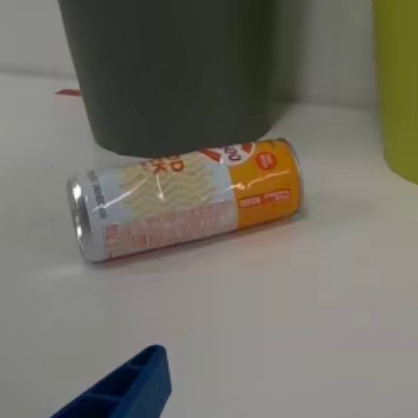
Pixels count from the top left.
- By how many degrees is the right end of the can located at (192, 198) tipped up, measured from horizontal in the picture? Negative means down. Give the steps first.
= Ends: right (300, 172); left (74, 226)
Result: 13
